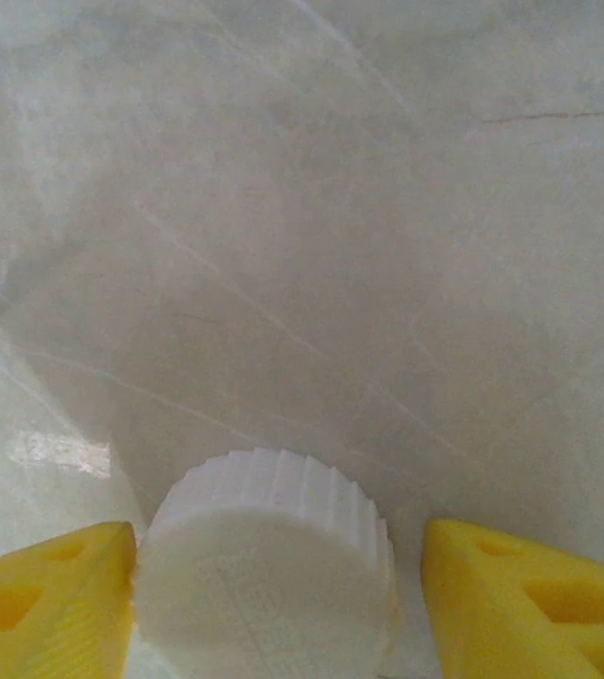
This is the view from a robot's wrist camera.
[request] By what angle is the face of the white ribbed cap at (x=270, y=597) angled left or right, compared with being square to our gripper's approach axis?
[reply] 6 deg left
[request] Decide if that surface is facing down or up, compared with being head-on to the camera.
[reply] down
